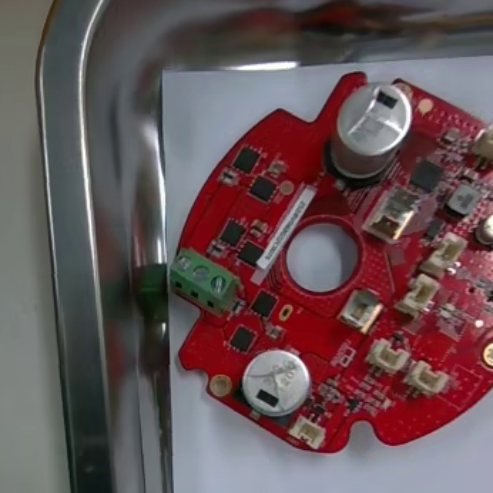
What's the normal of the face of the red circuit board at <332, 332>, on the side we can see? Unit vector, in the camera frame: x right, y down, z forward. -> x=-0.03, y=-0.25, z=-0.97
